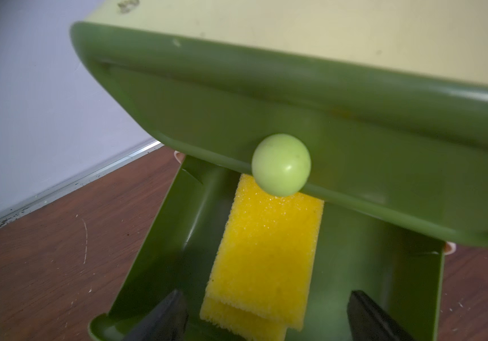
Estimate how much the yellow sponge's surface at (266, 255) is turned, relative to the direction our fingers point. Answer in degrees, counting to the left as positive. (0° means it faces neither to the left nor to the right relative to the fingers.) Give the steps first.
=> Normal (right, down, forward): x=-0.21, y=-0.26, z=-0.94
Fingers: x=0.10, y=-0.39, z=0.91
Result: 8
